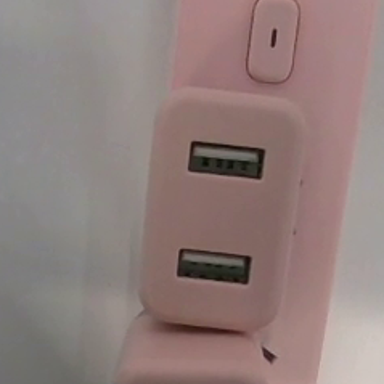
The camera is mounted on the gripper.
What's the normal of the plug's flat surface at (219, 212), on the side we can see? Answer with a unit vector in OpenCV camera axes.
(0.08, 0.00, -1.00)
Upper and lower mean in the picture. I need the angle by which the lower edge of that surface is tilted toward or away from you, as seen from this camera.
2 deg away
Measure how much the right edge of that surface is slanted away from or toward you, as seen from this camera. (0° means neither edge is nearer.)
7 deg away
